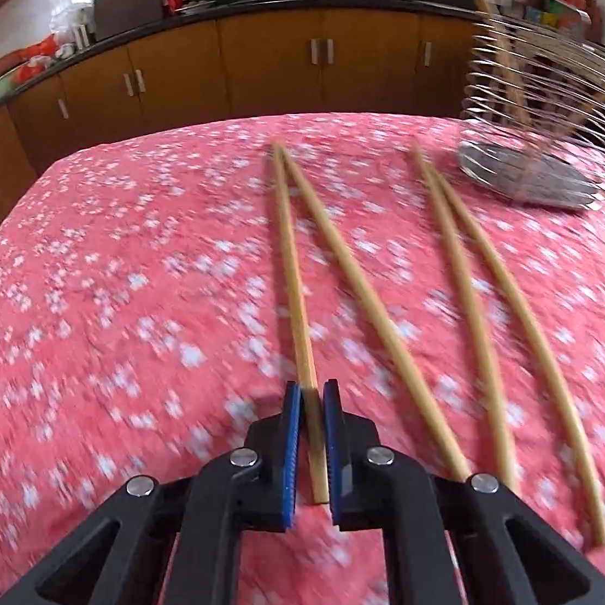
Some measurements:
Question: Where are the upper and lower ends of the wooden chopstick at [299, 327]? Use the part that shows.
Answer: [276, 151] and [325, 502]

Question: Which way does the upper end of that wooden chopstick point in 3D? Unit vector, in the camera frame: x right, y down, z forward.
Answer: [-0.12, -0.78, 0.62]

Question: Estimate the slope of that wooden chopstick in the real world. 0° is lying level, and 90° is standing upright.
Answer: 0 degrees

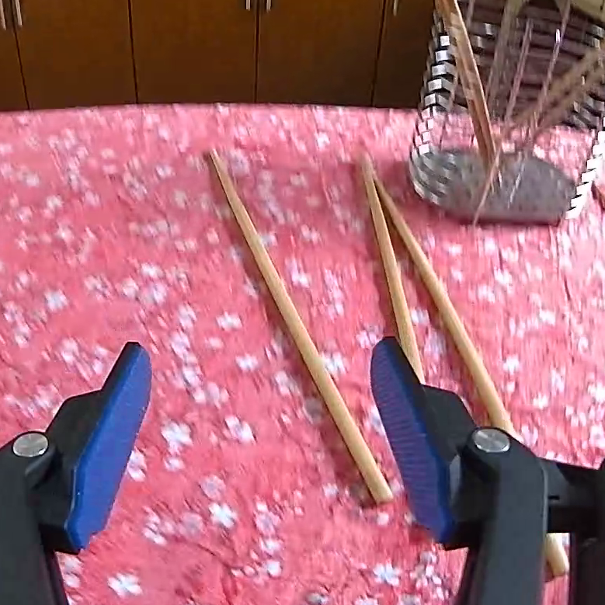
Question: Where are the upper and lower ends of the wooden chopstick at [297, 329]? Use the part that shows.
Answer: [210, 152] and [385, 502]

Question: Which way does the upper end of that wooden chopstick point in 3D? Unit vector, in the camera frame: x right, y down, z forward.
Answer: [-0.37, -0.70, 0.61]

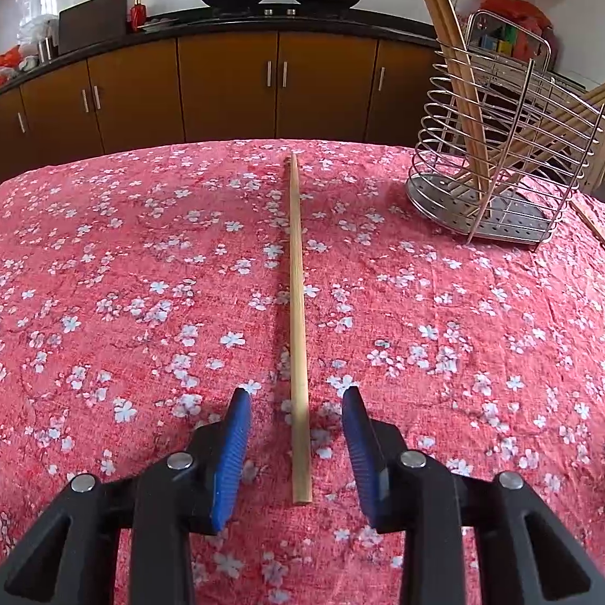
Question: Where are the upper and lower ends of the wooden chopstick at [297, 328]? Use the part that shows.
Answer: [293, 152] and [302, 503]

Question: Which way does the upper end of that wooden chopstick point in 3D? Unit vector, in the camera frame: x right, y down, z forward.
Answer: [-0.03, -0.75, 0.66]

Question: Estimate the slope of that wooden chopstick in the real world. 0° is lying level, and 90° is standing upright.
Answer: 0 degrees

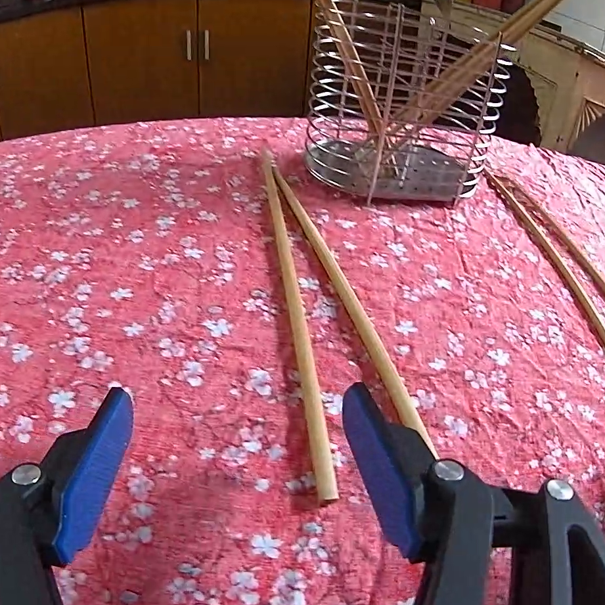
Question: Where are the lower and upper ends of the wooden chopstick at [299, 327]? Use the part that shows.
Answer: [328, 503] and [263, 152]

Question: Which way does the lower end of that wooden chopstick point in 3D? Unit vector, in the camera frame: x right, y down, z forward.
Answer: [0.15, 0.72, -0.68]

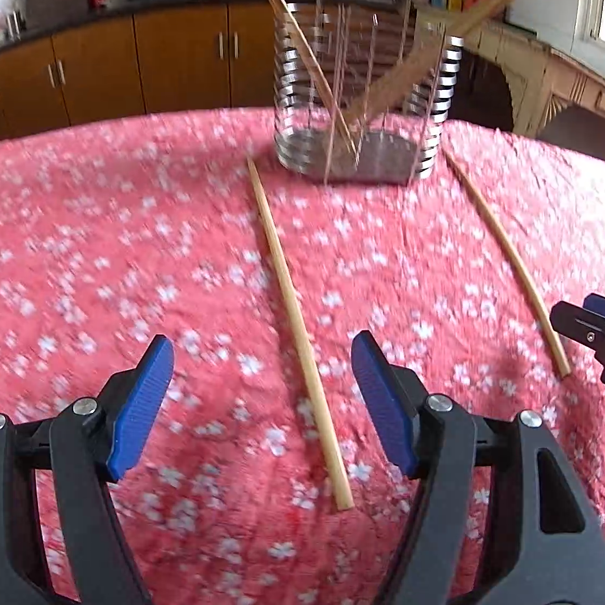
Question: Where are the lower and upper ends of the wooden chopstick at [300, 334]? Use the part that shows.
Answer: [347, 509] and [249, 158]

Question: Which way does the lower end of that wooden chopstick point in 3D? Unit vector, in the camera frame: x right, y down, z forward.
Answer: [0.25, 0.79, -0.56]

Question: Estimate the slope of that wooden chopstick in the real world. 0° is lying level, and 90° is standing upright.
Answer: 0 degrees

